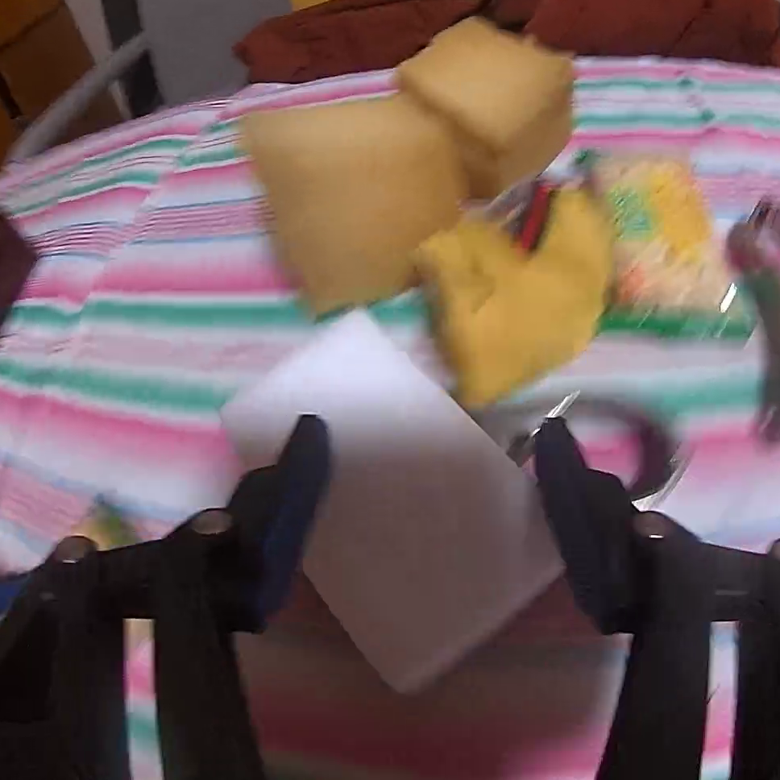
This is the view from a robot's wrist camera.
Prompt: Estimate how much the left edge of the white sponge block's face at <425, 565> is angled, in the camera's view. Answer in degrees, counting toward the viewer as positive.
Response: -7

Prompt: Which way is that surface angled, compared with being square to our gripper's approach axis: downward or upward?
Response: Up.

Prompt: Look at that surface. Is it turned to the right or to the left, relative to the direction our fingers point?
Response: Left.

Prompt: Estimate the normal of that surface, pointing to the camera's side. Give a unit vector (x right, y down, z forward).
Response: [-0.19, -0.26, -0.95]

